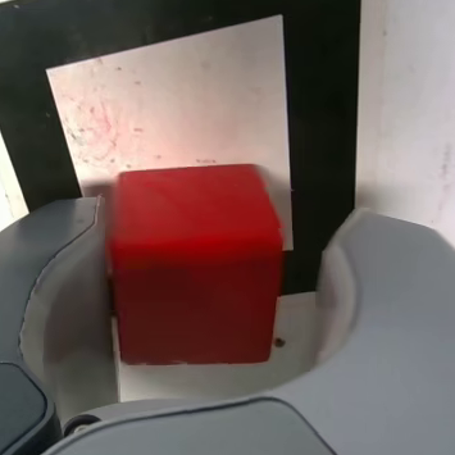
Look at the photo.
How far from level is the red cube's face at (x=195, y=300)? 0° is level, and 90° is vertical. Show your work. Normal (right, down, forward): x=0.14, y=0.44, z=-0.89
Up: x=0.13, y=0.52, z=-0.85
Result: 5 degrees
